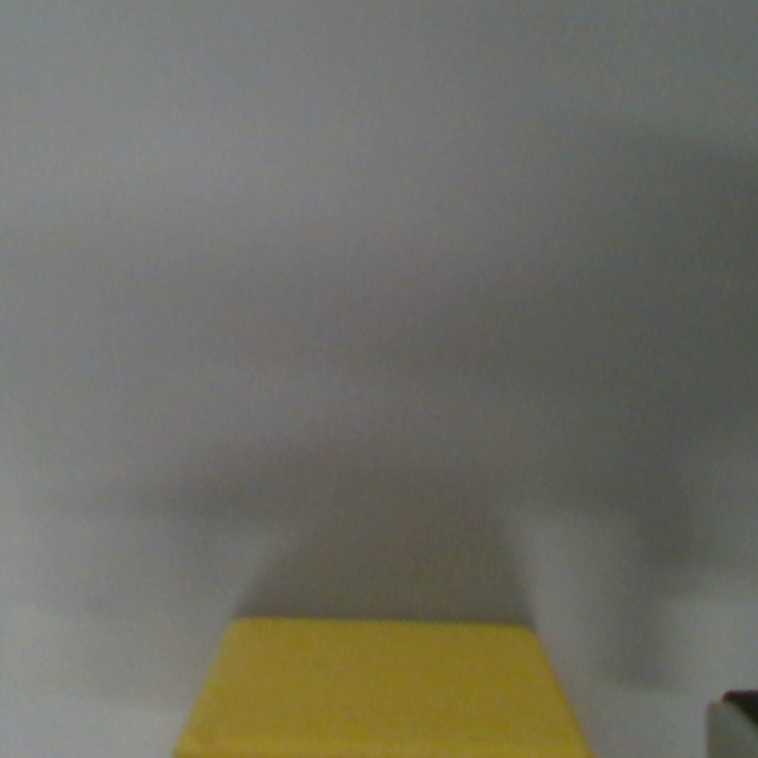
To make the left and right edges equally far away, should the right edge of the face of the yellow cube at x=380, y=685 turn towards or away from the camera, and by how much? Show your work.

Normal (right, down, forward): x=0.03, y=-0.99, z=-0.12
Result: Turn it 5° towards the camera.

